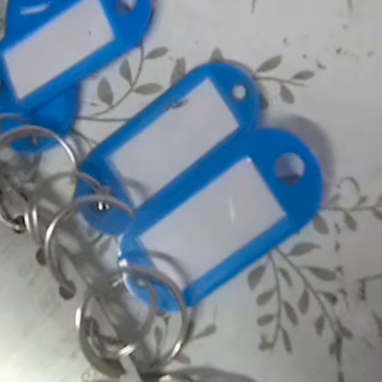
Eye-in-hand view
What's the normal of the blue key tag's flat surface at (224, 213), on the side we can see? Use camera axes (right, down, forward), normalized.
(-0.33, -0.13, -0.94)

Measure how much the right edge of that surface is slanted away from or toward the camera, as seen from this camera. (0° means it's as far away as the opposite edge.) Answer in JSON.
{"direction": "toward", "degrees": 16}

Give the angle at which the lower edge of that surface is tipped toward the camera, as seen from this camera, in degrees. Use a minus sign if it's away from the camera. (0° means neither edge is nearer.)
6

